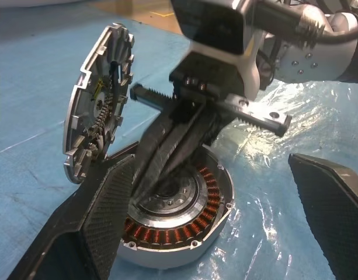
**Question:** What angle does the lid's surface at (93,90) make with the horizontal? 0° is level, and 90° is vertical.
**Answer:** 83 degrees

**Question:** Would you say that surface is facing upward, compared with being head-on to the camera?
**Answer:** no

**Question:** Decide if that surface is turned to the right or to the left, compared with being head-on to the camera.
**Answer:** to the right

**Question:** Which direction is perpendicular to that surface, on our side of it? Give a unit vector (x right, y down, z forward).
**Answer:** x=0.95, y=0.29, z=-0.06

